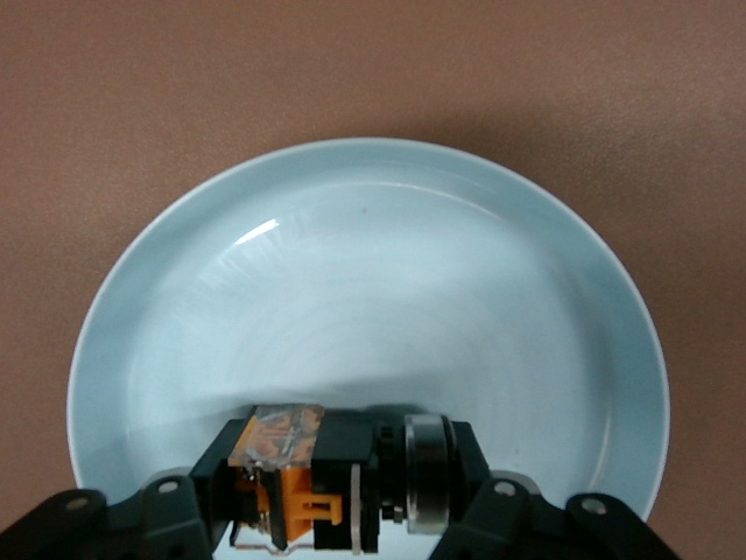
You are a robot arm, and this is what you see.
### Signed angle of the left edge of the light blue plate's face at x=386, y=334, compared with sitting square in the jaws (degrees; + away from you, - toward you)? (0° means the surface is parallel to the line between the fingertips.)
0

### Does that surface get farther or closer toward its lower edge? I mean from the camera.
farther

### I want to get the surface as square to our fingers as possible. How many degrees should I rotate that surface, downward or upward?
turn it upward by 8°

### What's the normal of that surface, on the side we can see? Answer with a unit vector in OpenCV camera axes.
(-0.02, 0.22, -0.98)

